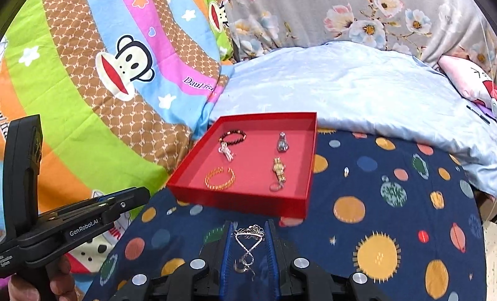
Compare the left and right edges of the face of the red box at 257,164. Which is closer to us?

the right edge

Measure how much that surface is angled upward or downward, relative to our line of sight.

49° upward

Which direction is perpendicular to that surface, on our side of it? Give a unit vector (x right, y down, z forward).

[-0.23, -0.79, -0.57]

